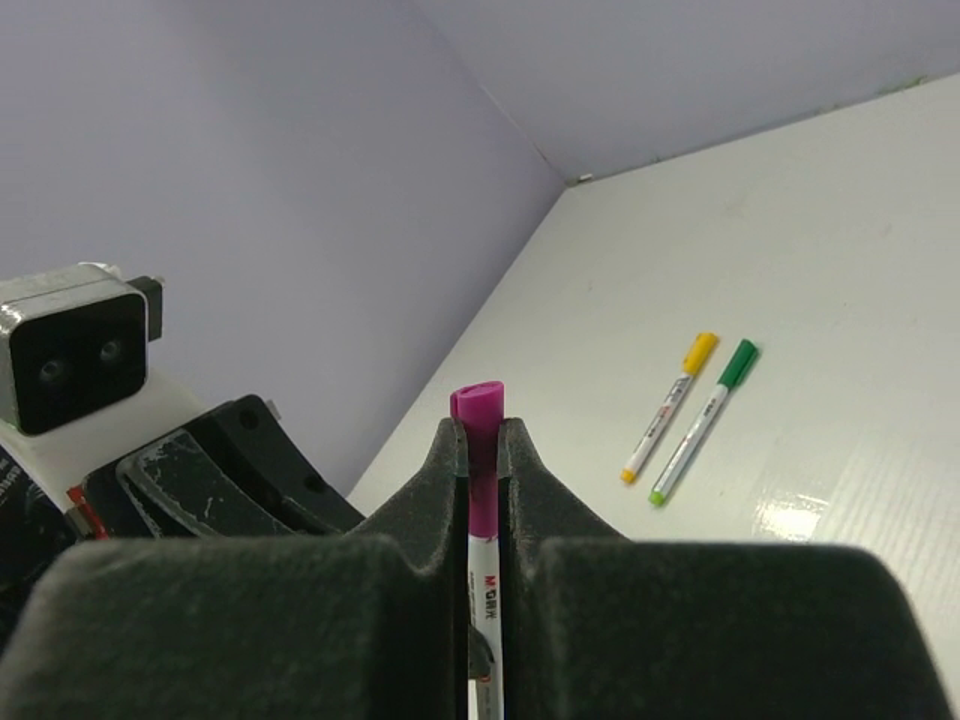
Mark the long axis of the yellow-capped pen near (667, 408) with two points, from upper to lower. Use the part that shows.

(711, 333) and (625, 482)

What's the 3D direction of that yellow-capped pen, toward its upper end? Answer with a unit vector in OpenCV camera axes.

(0.55, -0.80, 0.23)

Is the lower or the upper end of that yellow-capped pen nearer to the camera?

lower

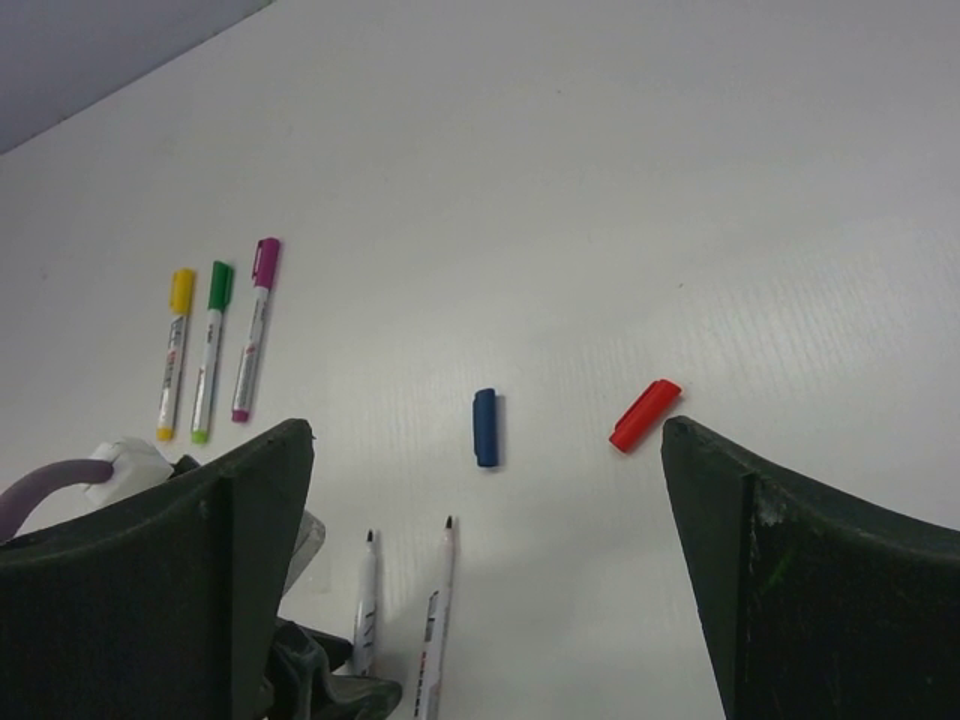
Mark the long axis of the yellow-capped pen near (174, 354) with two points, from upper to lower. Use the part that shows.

(186, 268) and (164, 440)

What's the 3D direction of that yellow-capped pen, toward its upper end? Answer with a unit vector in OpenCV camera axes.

(-0.06, -0.93, 0.36)

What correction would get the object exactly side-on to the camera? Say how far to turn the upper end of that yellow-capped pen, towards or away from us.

turn it towards us by 21°

